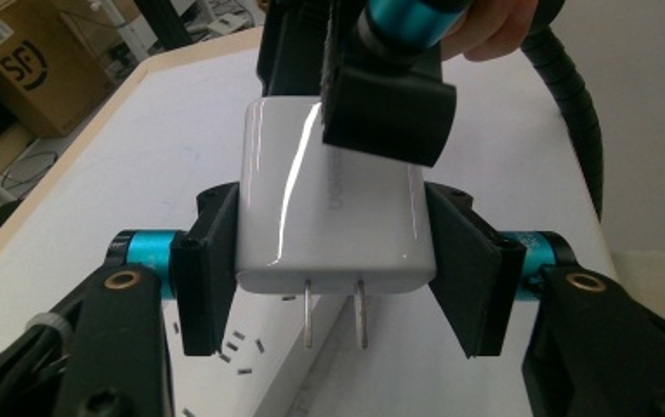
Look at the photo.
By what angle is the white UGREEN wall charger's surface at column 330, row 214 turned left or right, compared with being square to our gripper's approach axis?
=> 0°
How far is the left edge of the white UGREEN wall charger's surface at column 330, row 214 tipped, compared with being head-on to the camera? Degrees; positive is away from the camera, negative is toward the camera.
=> -5
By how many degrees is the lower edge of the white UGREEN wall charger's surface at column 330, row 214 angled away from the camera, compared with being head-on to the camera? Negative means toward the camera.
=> -25
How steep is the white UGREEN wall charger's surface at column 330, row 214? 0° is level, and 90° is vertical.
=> 25°
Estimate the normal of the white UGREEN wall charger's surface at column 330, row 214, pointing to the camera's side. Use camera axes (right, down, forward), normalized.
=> x=0.09, y=-0.43, z=-0.90
